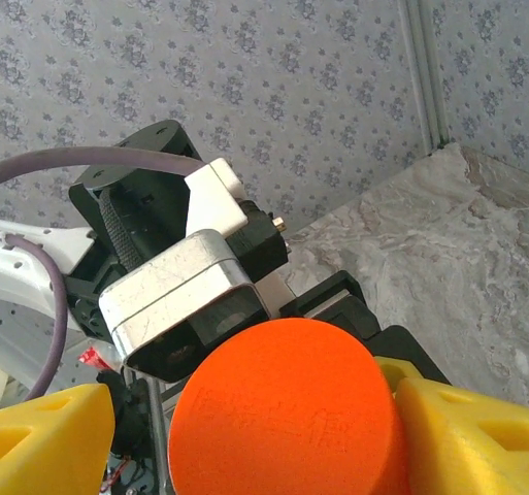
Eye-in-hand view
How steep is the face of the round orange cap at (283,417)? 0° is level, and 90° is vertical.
11 degrees.
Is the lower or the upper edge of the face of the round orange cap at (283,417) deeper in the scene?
Upper.
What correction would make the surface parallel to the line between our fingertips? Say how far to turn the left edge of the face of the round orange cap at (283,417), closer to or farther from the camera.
Turn it closer to the camera by 16 degrees.
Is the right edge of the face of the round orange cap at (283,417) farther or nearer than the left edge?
Nearer.
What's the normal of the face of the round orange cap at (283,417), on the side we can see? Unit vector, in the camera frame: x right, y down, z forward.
(-0.26, -0.64, -0.72)
